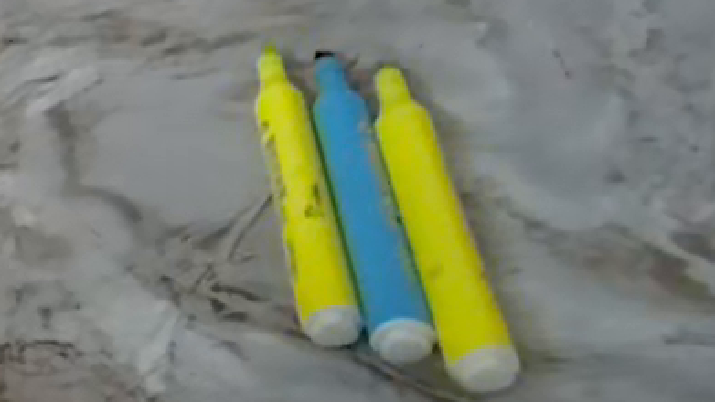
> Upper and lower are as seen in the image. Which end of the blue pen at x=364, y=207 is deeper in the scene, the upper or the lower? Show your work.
Ends: upper x=325, y=53; lower x=405, y=365
Axis, lower to upper (right, down, forward): [-0.16, -0.74, 0.66]
Result: the upper end
